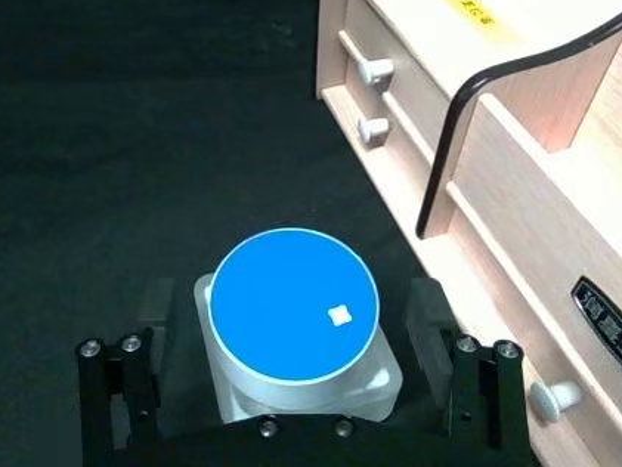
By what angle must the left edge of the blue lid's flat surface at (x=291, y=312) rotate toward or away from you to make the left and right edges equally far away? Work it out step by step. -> Normal (right, down, forward): x=0.02, y=-0.55, z=-0.83
Result: 0 degrees
